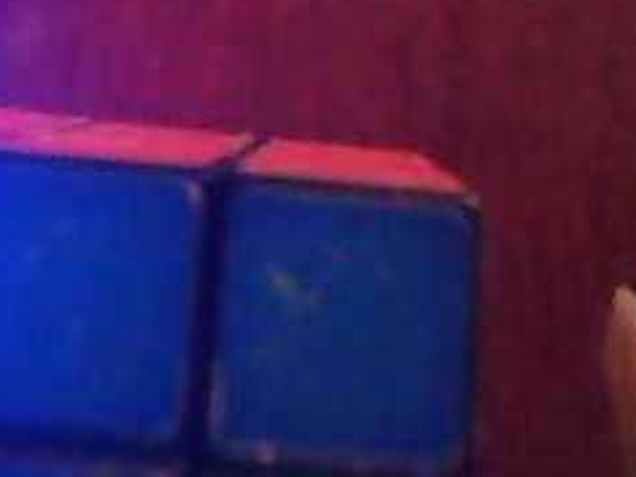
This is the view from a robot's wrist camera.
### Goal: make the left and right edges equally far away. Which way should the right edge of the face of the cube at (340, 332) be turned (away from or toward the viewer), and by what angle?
turn it 2 degrees toward the viewer

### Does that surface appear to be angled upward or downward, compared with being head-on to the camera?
down

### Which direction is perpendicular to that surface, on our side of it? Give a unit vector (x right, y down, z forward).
x=0.02, y=0.10, z=-1.00

